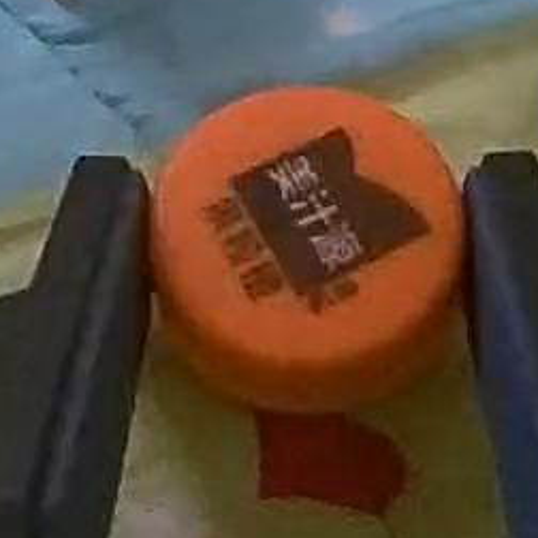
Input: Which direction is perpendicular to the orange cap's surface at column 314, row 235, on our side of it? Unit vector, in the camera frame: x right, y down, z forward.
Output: x=0.00, y=-0.35, z=-0.94
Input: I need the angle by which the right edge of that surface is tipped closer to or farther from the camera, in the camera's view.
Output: farther by 2°
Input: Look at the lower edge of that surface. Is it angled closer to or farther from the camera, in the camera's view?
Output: closer
